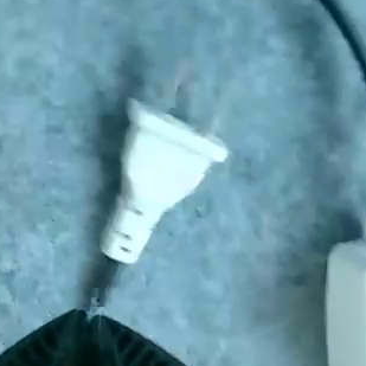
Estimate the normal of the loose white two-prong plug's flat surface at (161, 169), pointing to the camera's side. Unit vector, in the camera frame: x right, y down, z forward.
[-0.06, 0.34, -0.94]
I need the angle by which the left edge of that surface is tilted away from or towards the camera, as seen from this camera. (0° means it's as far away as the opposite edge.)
6° away from the camera
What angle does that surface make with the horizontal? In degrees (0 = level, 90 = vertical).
15°
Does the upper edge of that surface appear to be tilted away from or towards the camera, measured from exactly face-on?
towards the camera
